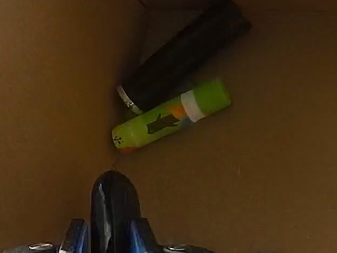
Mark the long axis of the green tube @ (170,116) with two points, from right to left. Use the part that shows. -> (226,89) and (114,144)
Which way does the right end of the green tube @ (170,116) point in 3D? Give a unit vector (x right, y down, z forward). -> (0.86, -0.42, -0.29)
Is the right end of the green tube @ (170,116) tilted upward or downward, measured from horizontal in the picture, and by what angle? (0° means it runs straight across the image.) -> 26 degrees upward.
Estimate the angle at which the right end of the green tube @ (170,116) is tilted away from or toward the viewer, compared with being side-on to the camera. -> 17 degrees toward the viewer.
